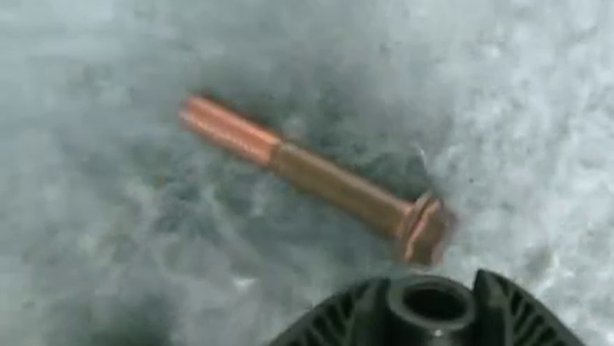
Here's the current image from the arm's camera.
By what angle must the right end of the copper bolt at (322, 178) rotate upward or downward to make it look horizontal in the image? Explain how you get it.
Ends: right (447, 243); left (183, 106)
Result: turn it 27 degrees upward

